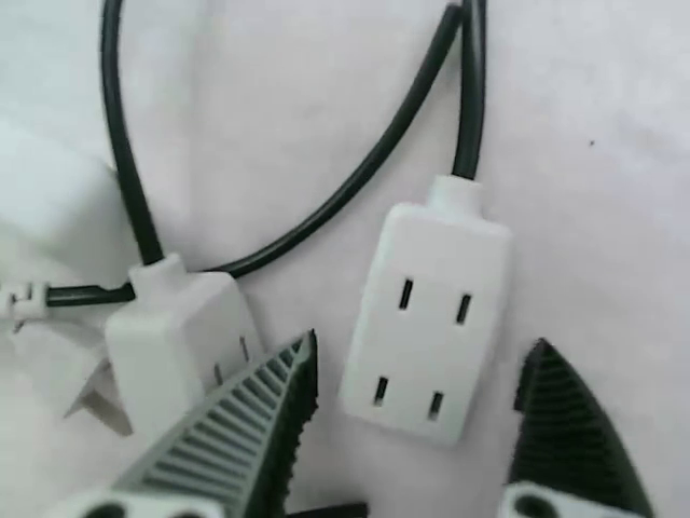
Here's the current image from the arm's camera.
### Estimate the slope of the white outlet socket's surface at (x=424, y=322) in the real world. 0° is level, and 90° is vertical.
3 deg

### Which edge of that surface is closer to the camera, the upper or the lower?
The upper edge

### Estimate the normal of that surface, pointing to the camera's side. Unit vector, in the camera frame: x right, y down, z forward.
[-0.17, 0.21, -0.96]

